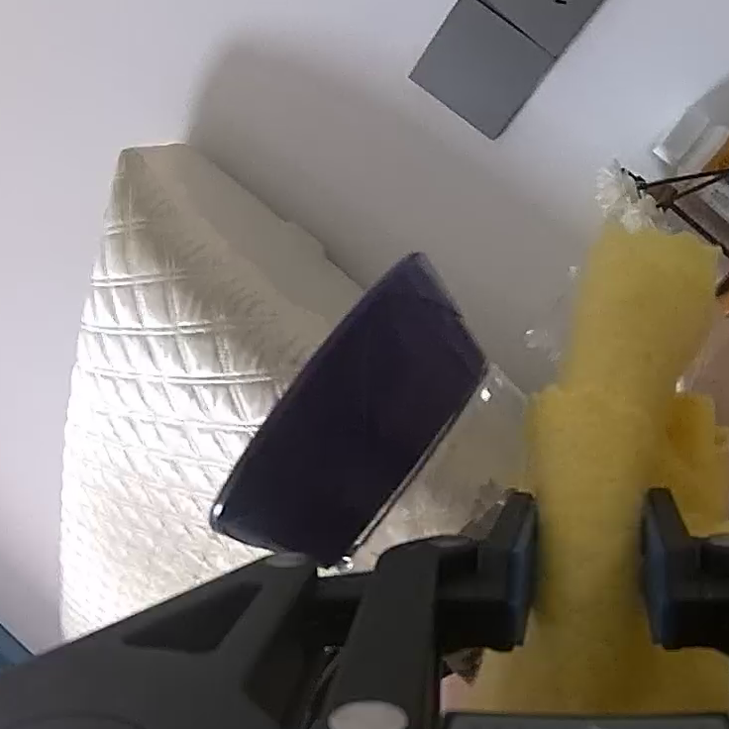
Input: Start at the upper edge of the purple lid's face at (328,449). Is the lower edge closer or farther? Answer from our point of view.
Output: farther
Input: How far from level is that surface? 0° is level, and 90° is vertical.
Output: 73°
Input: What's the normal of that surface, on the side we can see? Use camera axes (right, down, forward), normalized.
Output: x=0.12, y=0.27, z=-0.96
